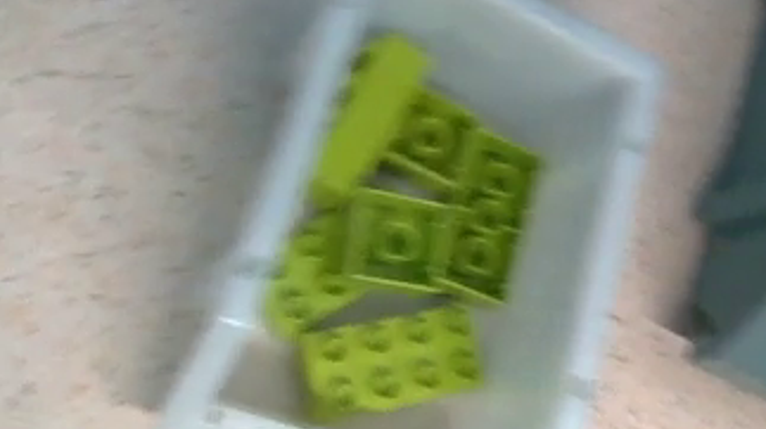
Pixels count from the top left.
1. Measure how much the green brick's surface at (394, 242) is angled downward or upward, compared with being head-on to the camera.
5 degrees upward.
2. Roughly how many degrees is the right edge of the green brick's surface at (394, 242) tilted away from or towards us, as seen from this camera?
18 degrees away from us.
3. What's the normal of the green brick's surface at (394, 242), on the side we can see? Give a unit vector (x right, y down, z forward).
x=0.29, y=-0.11, z=-0.95
